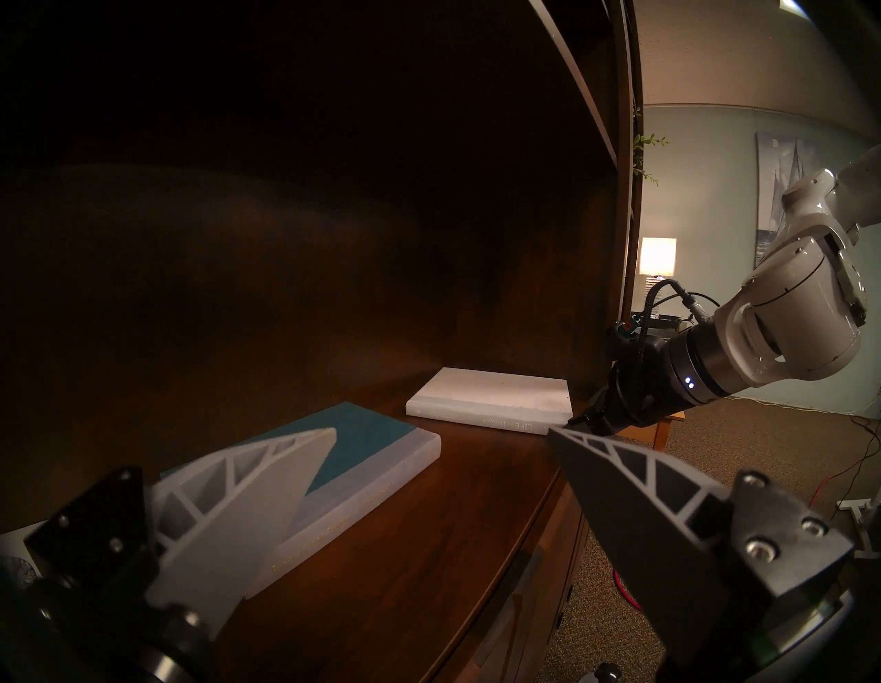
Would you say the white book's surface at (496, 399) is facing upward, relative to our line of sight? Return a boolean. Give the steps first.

Normal (right, down, forward): x=0.01, y=-0.97, z=-0.24
Result: True

